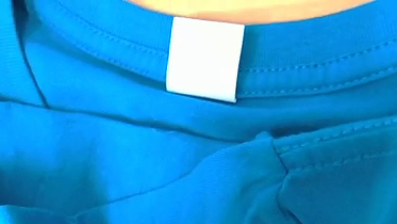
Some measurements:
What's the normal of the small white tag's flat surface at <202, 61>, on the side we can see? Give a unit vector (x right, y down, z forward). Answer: x=-0.35, y=-0.07, z=-0.93
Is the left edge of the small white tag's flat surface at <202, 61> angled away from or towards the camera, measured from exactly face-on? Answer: away
